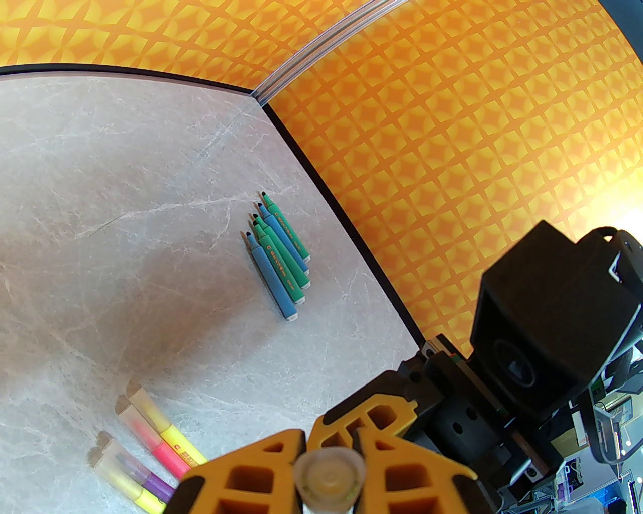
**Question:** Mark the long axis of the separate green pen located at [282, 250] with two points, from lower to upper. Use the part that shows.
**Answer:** [308, 287] and [256, 213]

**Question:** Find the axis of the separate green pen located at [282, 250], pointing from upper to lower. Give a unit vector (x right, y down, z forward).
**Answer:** x=0.57, y=0.82, z=0.05

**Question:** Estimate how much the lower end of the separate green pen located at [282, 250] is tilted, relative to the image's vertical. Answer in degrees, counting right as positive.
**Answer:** 35

